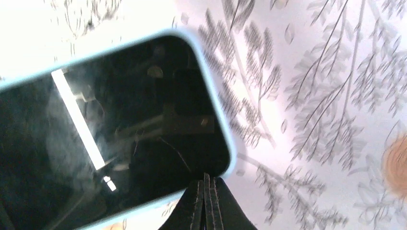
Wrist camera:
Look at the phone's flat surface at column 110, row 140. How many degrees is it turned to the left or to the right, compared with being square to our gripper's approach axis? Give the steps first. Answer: Normal (right, down, forward): x=0.16, y=0.13, z=-0.98
Fingers: x=0.03, y=-0.42, z=0.91
Result: 12° to the right
